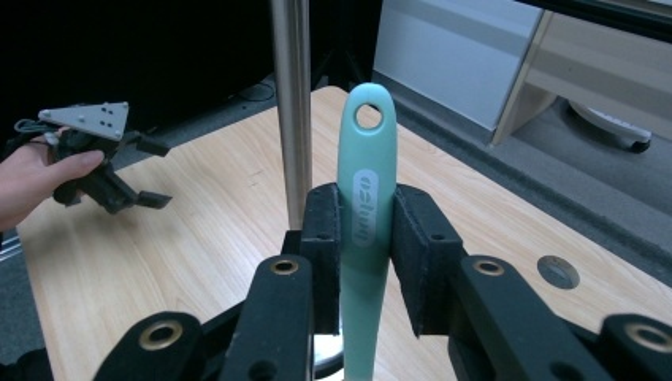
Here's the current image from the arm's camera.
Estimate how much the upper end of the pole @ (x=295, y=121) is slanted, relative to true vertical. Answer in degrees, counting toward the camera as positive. -1
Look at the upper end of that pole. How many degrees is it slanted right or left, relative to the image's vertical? 2° left
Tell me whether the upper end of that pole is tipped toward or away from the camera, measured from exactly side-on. toward
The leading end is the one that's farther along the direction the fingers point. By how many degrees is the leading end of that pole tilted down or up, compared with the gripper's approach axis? 64° down
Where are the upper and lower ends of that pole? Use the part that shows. (x=290, y=0) and (x=299, y=229)
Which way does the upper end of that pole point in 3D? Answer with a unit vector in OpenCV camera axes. [0.05, -0.73, -0.69]
